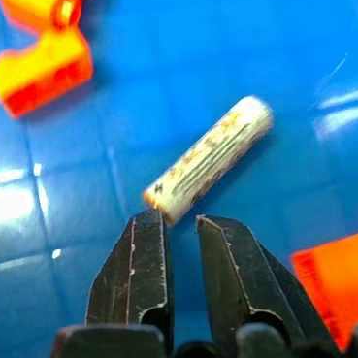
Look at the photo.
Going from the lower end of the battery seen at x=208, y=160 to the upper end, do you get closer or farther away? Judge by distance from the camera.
Farther away

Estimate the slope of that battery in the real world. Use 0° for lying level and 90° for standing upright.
1 deg

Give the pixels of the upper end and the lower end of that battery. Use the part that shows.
x=265, y=103 and x=155, y=213

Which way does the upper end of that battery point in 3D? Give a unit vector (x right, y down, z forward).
x=0.68, y=-0.67, z=0.29

